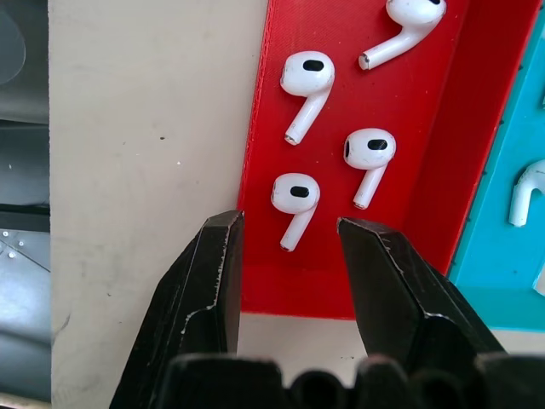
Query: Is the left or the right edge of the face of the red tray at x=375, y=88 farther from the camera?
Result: right
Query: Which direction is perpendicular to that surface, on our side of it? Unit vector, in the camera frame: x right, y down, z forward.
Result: (0.12, 0.27, -0.95)
